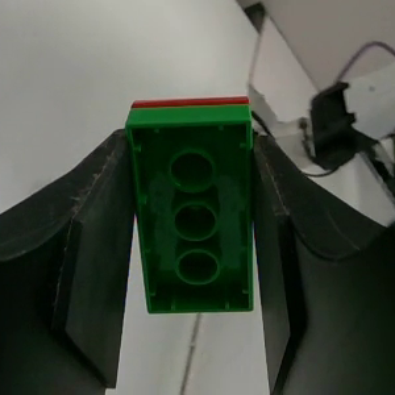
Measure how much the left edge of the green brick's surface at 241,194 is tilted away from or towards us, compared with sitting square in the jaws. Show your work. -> Normal (right, down, forward): x=-0.07, y=0.52, z=-0.85
Line between the fingertips: x=1.00, y=-0.01, z=-0.04
Result: 2° away
